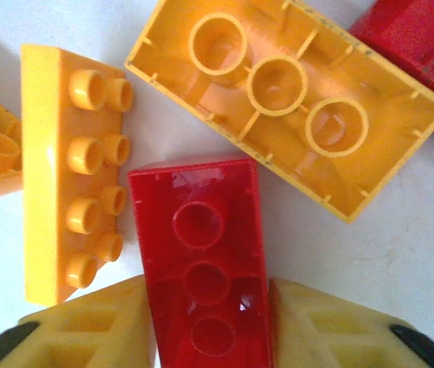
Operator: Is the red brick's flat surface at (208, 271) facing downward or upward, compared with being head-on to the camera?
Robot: down
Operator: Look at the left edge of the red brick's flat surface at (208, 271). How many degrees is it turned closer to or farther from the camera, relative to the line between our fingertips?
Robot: 3° farther
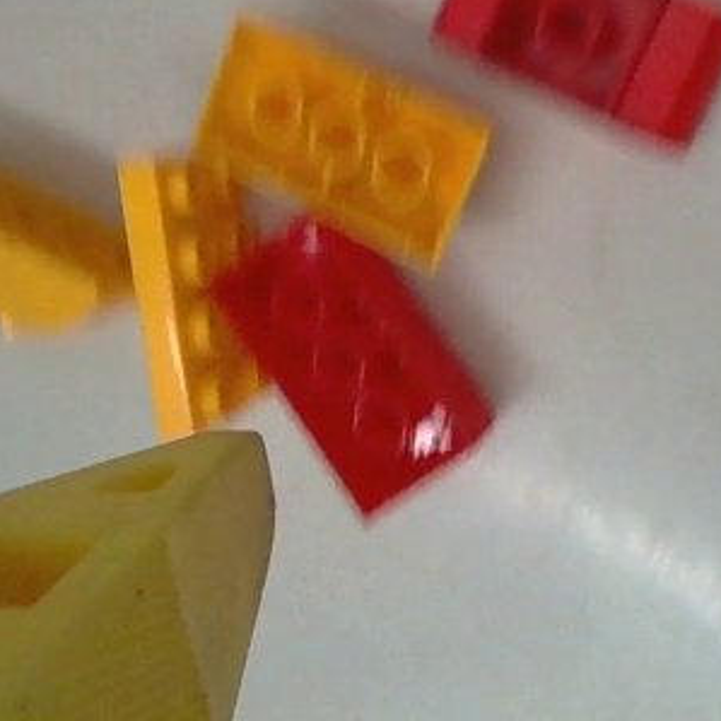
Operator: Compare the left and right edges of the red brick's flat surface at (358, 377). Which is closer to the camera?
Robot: right
